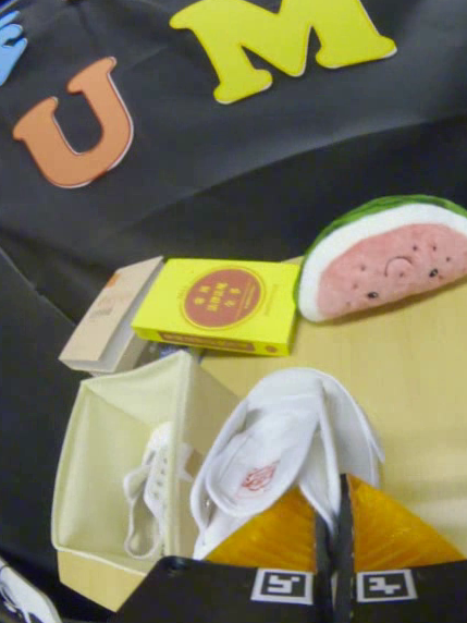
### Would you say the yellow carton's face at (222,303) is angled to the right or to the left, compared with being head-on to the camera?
Left

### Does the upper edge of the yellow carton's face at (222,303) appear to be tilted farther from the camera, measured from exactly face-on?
Yep

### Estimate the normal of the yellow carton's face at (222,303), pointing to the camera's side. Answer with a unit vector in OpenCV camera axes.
[-0.24, -0.62, -0.75]

